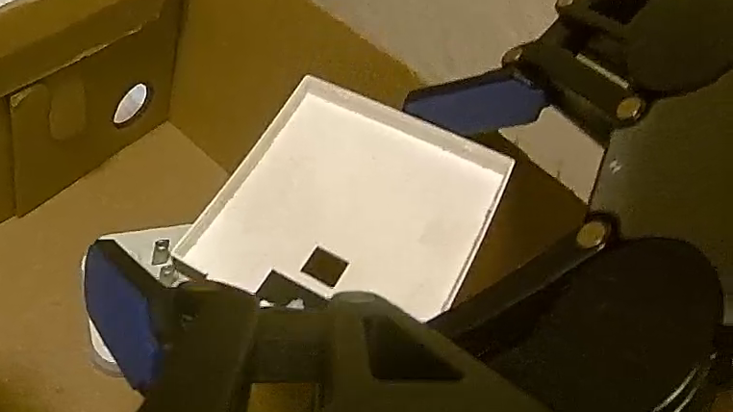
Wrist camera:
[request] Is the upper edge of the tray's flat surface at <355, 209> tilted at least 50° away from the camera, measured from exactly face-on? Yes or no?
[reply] no
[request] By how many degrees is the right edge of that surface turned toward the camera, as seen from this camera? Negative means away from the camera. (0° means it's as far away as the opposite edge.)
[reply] -5
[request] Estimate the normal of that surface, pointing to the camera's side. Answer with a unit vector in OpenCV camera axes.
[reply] (0.09, -0.55, -0.83)
